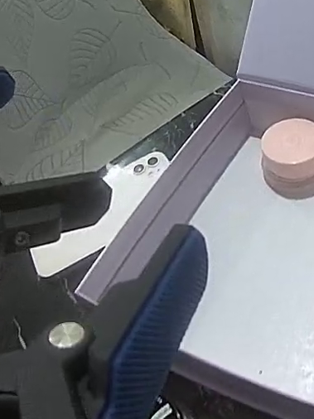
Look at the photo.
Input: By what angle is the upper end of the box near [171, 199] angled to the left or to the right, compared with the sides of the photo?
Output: 39° right
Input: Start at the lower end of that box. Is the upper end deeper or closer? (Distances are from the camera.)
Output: deeper
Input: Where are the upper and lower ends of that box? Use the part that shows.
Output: [257, 96] and [89, 302]
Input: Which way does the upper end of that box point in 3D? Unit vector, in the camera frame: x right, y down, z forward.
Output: x=0.58, y=-0.68, z=0.44
